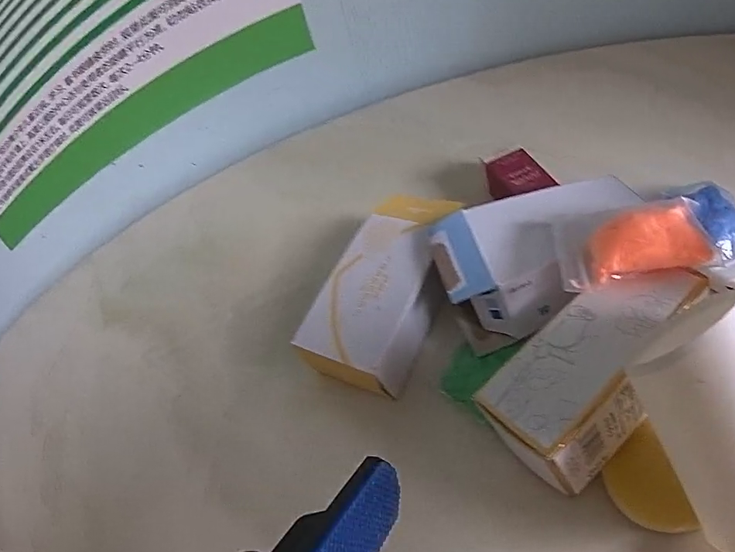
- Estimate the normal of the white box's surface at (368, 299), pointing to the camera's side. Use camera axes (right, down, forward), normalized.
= (-0.39, -0.57, -0.73)
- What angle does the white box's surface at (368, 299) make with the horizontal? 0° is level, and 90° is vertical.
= 2°
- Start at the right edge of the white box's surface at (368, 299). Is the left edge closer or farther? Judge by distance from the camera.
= farther
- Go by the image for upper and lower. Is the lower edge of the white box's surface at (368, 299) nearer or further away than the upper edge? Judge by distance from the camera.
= nearer
